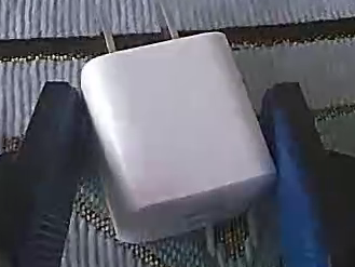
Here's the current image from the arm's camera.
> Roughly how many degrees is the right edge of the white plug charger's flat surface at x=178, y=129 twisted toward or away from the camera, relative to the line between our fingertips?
4° away from the camera.
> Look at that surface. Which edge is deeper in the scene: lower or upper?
The upper edge.
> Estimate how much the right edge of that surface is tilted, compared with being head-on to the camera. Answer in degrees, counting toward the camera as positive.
-6
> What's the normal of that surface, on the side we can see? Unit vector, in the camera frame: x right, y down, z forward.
(0.10, -0.28, -0.96)
